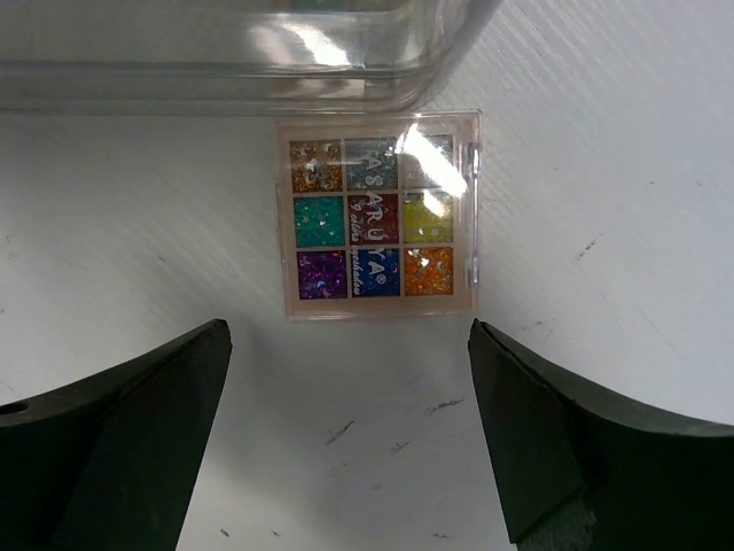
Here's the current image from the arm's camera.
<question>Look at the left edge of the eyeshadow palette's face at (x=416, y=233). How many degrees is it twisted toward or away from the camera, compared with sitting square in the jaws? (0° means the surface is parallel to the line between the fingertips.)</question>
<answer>1 deg away</answer>
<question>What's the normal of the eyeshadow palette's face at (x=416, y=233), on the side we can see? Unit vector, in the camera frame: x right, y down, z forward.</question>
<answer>x=-0.02, y=0.16, z=-0.99</answer>
